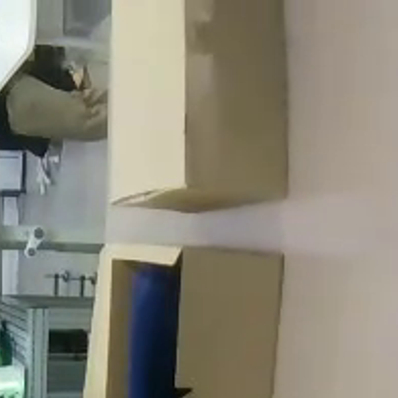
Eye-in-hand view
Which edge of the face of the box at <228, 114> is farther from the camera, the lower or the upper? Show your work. Normal (right, down, forward): (0.40, -0.08, -0.91)
Result: upper
